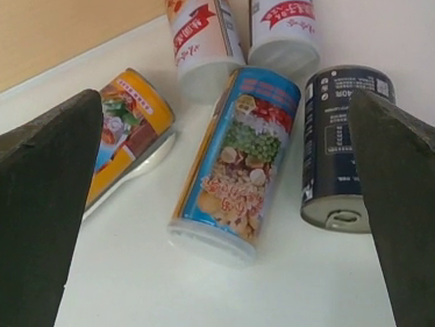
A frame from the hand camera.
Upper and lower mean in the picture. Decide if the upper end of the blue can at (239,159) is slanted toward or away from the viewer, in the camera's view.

away

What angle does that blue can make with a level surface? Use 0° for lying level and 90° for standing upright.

0°

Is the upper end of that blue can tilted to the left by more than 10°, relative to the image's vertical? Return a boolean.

false

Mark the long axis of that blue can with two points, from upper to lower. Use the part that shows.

(269,70) and (207,257)

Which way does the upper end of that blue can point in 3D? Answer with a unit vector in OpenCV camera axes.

(0.32, -0.88, 0.34)

